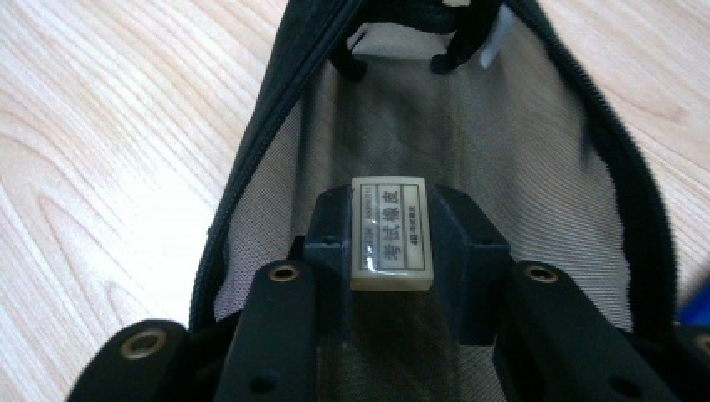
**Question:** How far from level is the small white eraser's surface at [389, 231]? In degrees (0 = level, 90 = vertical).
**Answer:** 12°

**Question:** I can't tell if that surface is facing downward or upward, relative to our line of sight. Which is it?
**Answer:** upward

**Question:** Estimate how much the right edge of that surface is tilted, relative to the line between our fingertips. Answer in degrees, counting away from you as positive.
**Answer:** -1

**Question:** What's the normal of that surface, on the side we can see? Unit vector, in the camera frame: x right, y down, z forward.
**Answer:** (-0.01, -0.42, -0.91)

